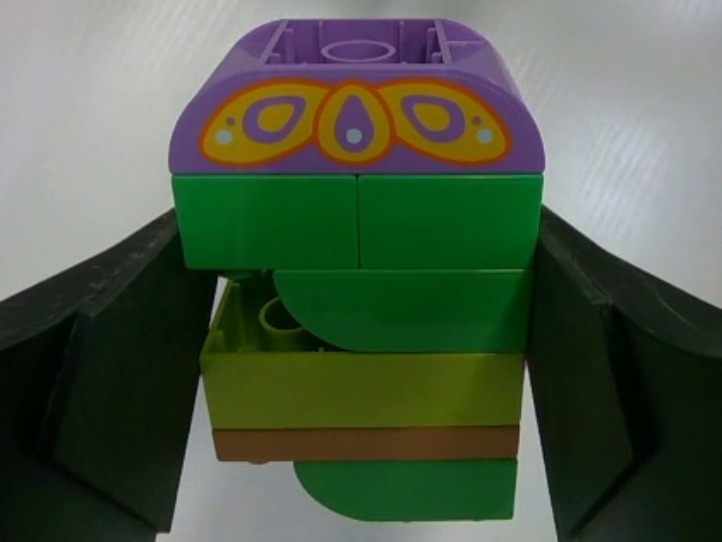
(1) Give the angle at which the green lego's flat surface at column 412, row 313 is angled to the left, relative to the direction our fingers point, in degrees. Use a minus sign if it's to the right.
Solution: -1
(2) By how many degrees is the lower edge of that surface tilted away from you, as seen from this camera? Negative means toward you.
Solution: 37
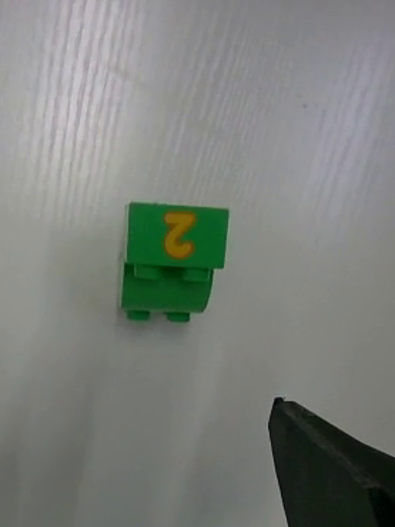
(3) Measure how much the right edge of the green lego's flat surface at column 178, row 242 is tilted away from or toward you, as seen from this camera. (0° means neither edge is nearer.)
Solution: away from me by 6°
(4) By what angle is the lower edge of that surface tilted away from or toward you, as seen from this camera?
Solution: away from me by 4°
